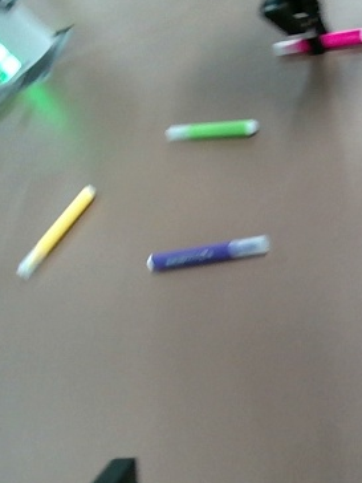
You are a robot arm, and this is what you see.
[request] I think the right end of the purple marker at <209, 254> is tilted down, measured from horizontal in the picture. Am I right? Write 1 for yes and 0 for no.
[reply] 0
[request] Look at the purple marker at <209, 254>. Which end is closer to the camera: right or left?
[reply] right
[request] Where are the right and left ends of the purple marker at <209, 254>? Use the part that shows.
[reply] <269, 244> and <147, 264>
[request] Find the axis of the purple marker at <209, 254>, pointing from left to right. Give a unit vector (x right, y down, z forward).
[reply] x=0.82, y=-0.16, z=-0.55
